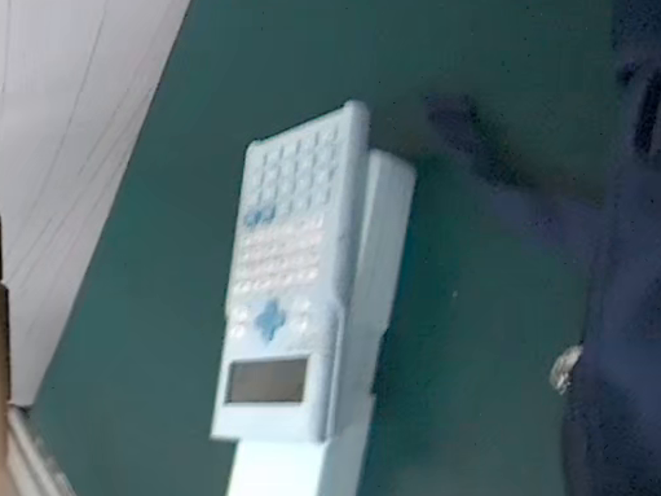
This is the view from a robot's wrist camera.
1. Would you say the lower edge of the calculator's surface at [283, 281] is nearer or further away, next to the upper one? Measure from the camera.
Nearer.
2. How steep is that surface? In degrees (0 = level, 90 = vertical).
2°.
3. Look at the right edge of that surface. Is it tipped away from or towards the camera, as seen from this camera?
Towards the camera.
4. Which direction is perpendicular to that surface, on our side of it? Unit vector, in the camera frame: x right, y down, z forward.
x=-0.70, y=-0.26, z=-0.67
